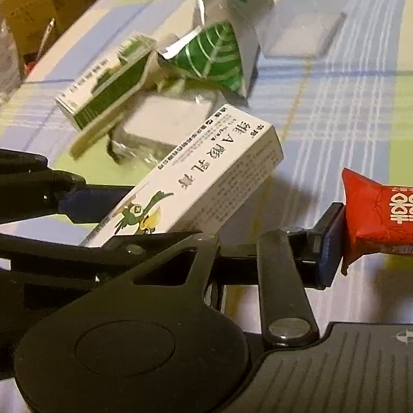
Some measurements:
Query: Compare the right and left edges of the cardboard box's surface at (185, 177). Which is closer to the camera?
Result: the right edge
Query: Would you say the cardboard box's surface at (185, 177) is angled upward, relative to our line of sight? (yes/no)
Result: yes
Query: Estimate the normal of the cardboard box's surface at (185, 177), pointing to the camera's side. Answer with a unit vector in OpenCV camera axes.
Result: x=-0.37, y=-0.58, z=-0.73
